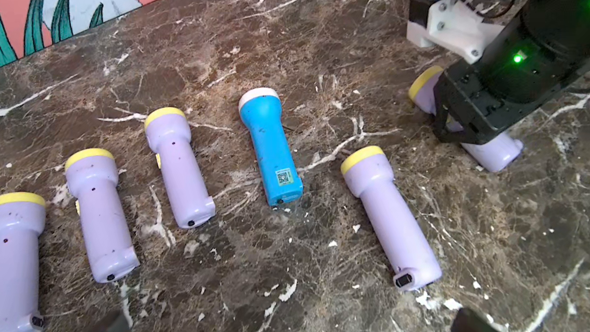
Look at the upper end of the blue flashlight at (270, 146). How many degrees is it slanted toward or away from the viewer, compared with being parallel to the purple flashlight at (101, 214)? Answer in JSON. {"direction": "toward", "degrees": 1}
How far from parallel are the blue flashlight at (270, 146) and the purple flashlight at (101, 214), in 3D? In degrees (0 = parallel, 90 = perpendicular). 11°
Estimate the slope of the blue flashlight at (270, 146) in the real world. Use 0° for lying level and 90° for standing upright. 7°
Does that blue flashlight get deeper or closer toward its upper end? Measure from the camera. Deeper
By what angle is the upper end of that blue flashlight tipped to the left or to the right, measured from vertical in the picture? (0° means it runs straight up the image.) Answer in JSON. {"direction": "left", "degrees": 17}
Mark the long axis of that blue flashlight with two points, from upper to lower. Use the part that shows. (253, 89) and (287, 202)
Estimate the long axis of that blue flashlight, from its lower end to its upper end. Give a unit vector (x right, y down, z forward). (-0.31, -0.88, 0.35)
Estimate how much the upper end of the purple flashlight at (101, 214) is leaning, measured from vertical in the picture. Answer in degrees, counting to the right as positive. -14
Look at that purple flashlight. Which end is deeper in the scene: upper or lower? Upper
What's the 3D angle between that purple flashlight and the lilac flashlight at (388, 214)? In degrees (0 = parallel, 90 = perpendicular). 8°
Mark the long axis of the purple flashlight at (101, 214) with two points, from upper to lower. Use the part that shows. (85, 149) and (117, 279)
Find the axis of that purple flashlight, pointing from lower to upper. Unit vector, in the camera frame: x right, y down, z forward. (-0.48, -0.80, 0.37)
